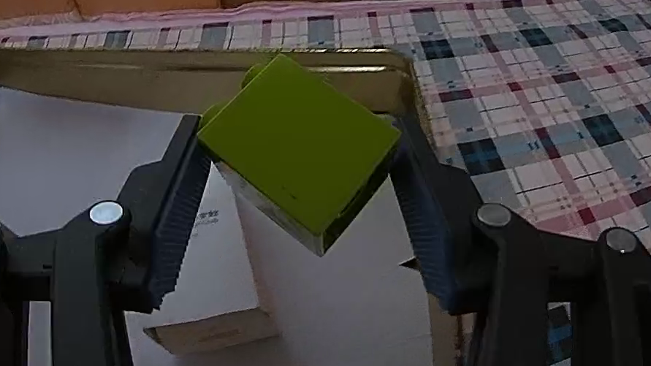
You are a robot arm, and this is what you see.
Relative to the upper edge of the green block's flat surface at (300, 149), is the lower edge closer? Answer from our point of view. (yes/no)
Yes
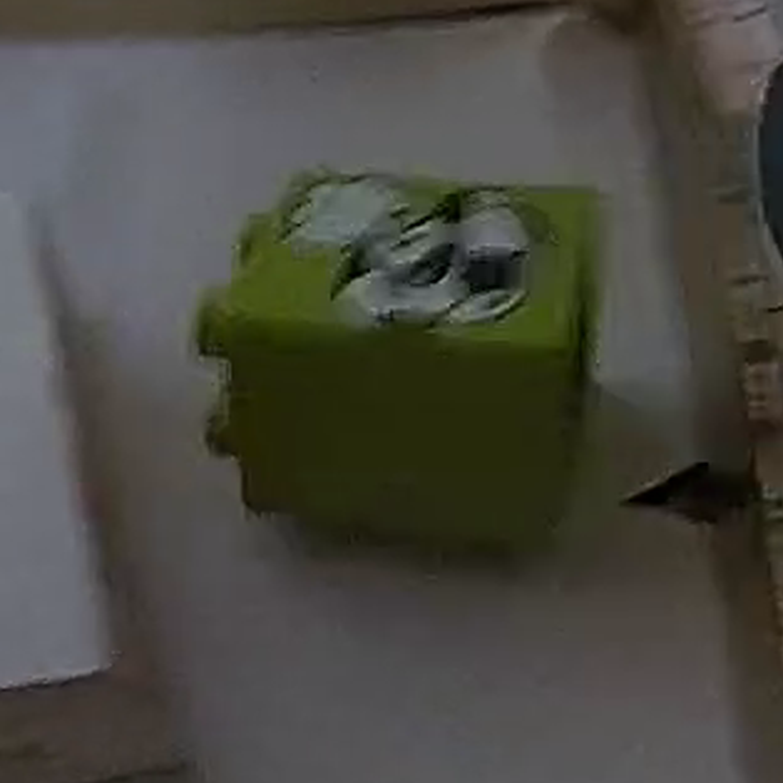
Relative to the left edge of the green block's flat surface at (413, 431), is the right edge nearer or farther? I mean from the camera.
Nearer
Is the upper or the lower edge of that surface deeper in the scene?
Lower
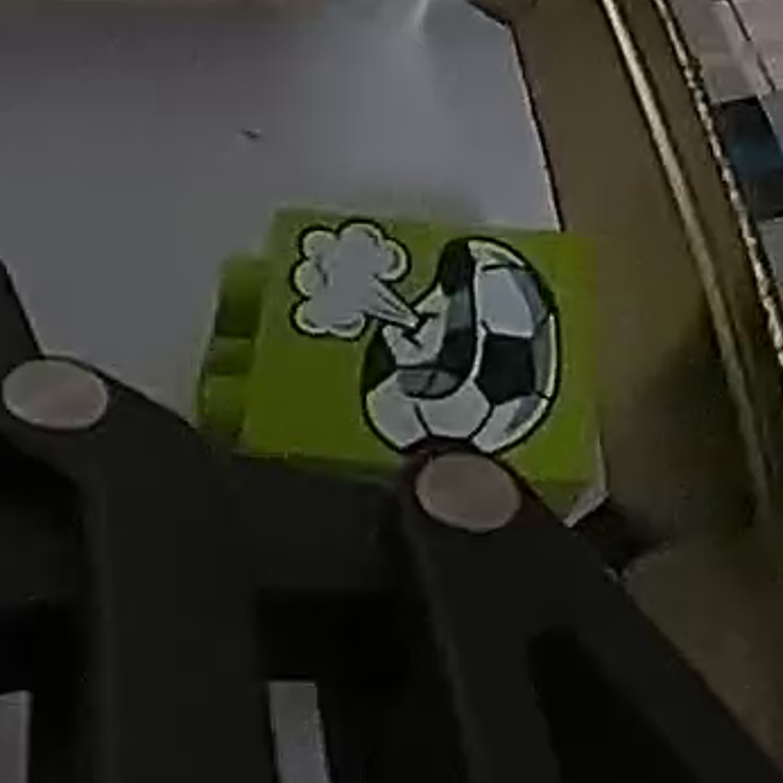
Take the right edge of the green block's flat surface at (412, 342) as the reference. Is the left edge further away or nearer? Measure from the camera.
Nearer
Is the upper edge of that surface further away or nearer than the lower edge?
Further away
